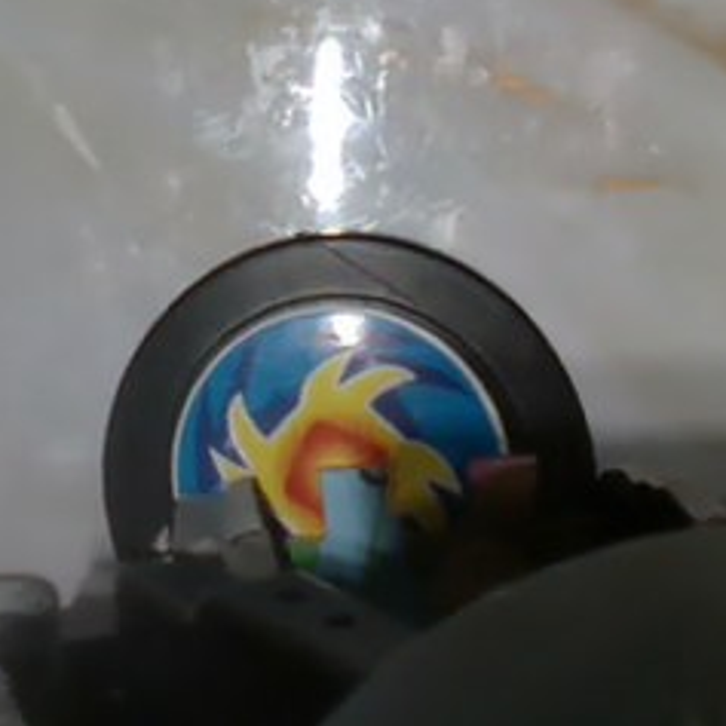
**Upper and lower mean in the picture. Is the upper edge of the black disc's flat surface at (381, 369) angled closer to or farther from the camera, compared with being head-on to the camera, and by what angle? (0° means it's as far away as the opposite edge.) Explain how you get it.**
Normal (right, down, forward): (-0.02, -0.01, -1.00)
Result: 0°

